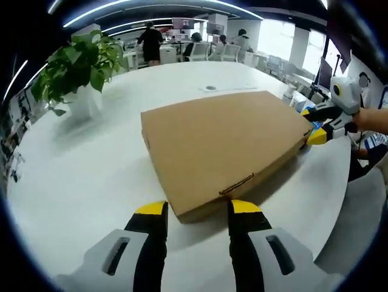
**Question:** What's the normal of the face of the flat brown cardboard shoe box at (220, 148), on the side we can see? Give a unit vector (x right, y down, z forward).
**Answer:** [0.03, -0.67, -0.75]

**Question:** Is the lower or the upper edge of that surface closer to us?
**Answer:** Lower

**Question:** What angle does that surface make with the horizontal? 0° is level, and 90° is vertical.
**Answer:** 1 degree

